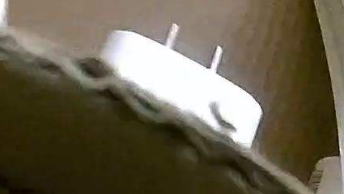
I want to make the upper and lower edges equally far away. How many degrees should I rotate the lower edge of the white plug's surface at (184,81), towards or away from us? Turn it away from us by 28°.
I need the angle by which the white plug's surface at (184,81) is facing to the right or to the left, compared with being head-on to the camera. Right by 21°.
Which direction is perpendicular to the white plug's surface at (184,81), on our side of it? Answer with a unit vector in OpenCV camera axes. [0.30, -0.42, -0.86]
